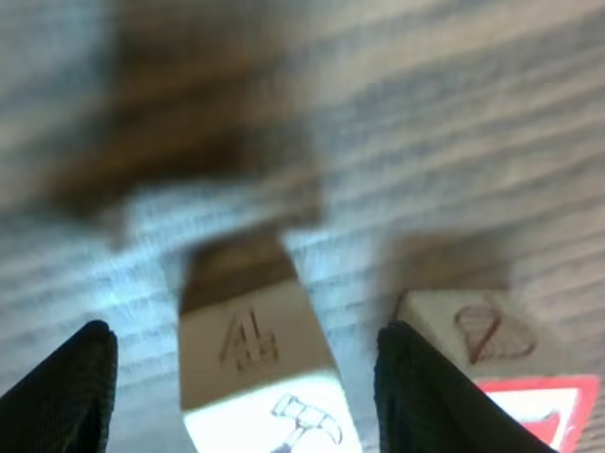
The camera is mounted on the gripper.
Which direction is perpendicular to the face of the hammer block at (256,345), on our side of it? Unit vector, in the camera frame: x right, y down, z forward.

[-0.24, -0.83, -0.50]

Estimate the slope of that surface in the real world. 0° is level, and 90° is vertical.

90°

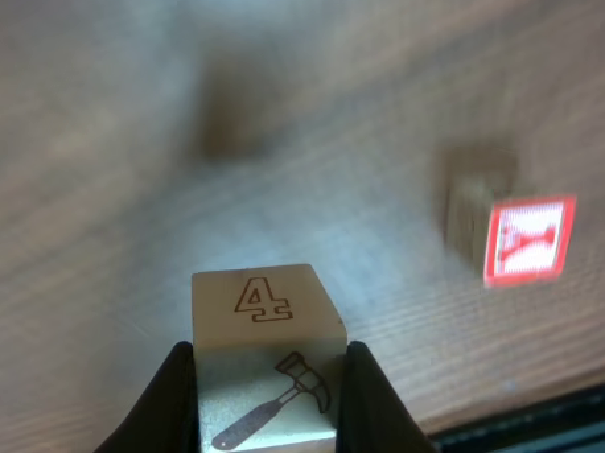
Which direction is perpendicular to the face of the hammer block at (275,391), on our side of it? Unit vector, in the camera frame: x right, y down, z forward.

[0.17, 0.29, -0.94]

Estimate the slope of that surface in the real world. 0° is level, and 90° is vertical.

6°

